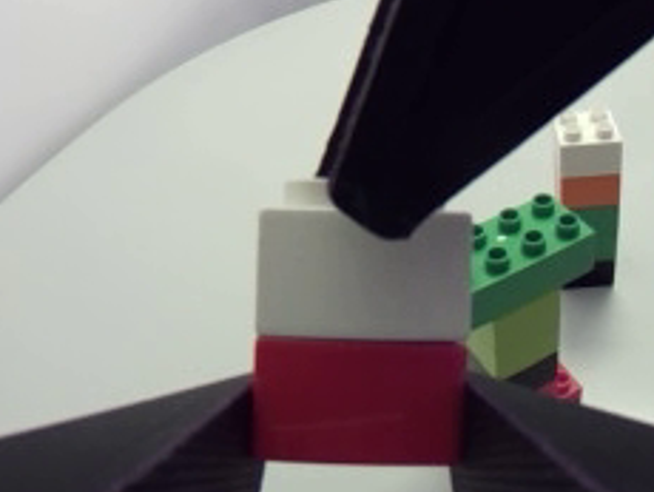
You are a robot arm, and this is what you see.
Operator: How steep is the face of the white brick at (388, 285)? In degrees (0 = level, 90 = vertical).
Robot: 45°
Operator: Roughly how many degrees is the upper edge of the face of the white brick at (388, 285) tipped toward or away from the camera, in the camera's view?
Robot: away from the camera by 4°
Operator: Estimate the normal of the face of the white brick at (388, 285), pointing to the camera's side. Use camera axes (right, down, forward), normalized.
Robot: x=0.03, y=-0.14, z=-0.99
